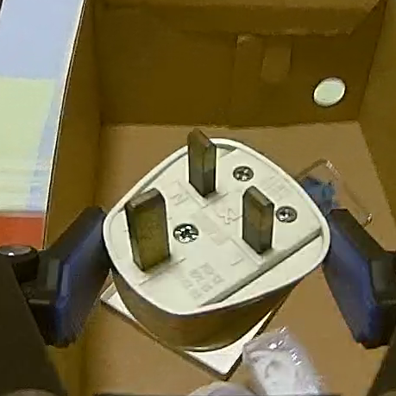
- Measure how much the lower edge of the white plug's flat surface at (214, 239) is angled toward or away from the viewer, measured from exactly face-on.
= Toward by 35 degrees
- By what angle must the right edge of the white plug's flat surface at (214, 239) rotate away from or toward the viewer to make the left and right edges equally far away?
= Turn it away from the viewer by 4 degrees
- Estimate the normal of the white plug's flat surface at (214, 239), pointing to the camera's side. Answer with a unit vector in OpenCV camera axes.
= (-0.07, -0.63, -0.78)
